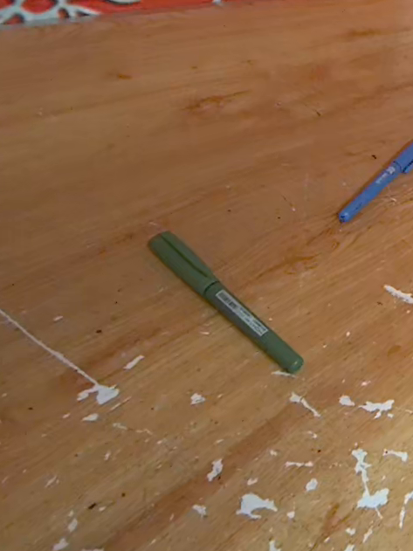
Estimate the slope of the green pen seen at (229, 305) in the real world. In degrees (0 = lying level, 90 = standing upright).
1 deg
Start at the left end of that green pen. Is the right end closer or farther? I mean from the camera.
Closer
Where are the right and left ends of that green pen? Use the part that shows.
(298, 370) and (155, 236)
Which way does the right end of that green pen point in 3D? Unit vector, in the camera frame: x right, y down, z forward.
(0.58, 0.61, -0.55)
